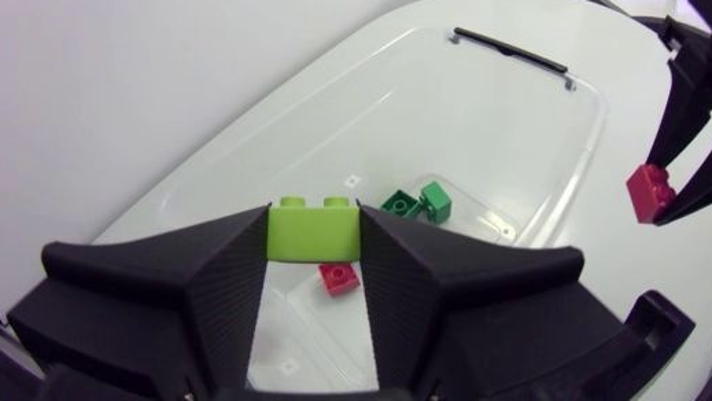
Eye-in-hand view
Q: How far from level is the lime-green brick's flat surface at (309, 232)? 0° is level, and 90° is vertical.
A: 38°
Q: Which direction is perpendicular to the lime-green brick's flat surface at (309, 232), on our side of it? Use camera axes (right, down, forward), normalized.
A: x=0.15, y=-0.01, z=-0.99
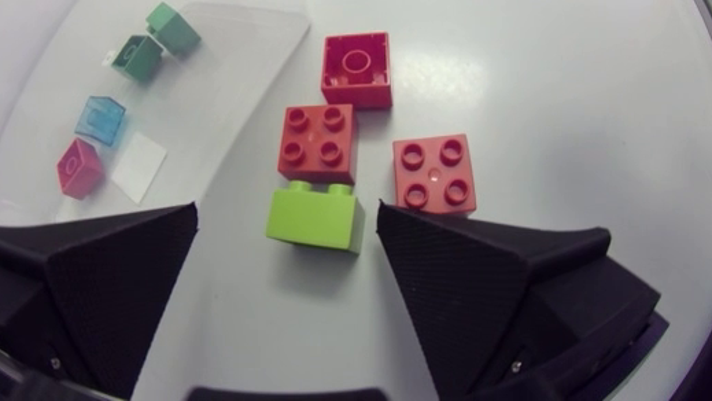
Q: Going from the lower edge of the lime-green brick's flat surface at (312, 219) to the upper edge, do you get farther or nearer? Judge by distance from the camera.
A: farther
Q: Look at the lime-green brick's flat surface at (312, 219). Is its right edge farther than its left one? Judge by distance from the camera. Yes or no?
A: no
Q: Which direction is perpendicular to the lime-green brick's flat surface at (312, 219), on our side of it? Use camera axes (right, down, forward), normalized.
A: x=-0.12, y=-0.24, z=-0.96
